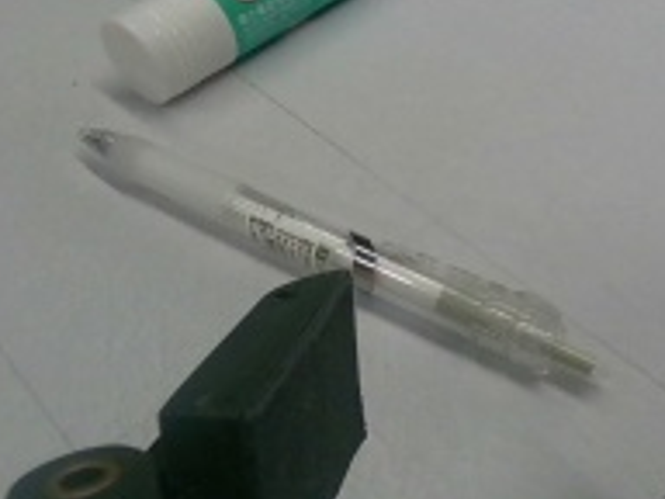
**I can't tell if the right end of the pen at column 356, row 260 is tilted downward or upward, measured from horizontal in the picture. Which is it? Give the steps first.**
Ends: right column 599, row 358; left column 75, row 146
Result: downward

